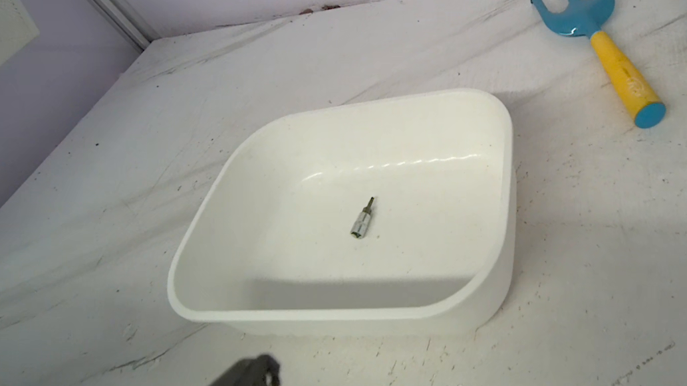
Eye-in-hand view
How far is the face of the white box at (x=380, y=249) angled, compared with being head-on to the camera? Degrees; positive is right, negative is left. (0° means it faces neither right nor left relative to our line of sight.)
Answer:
-30
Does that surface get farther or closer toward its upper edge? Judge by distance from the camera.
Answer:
farther
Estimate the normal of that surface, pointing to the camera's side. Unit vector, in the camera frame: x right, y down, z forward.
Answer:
[-0.49, -0.55, -0.68]
